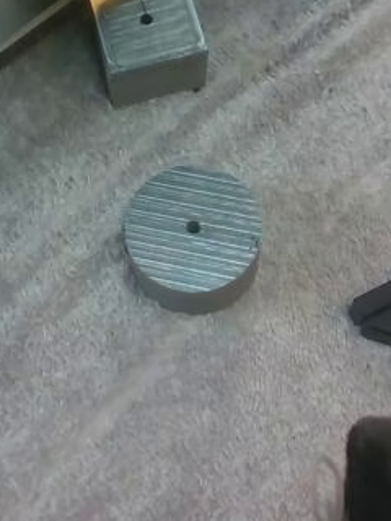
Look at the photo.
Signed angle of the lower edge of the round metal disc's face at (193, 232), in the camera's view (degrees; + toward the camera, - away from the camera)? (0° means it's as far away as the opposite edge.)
20
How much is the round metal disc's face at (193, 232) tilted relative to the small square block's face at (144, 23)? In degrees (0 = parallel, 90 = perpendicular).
0°
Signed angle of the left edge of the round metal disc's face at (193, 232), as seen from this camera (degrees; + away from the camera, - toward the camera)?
2
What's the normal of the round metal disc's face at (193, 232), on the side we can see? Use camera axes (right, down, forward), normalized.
x=-0.02, y=-0.31, z=-0.95
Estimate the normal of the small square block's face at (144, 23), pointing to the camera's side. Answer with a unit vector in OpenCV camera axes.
x=-0.02, y=-0.31, z=-0.95
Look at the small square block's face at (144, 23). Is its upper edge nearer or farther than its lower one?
farther
